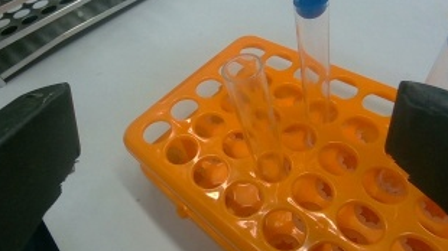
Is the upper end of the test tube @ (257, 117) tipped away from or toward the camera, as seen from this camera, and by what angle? Toward by 51°
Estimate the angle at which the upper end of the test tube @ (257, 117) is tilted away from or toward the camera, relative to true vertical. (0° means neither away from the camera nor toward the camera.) 0°
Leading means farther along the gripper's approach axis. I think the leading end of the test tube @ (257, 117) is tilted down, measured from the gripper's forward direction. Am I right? Yes
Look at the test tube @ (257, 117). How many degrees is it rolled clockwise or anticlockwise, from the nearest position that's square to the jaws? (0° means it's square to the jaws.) Anticlockwise by 20°
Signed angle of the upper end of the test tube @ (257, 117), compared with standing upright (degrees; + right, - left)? -7
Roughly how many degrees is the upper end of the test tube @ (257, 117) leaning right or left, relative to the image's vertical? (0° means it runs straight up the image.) Left by 17°
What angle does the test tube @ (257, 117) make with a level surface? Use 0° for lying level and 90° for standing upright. 83°
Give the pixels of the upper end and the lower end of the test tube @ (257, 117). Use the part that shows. (238, 55) and (276, 181)
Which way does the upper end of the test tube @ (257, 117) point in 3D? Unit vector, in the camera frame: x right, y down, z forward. [-0.26, -0.62, -0.74]
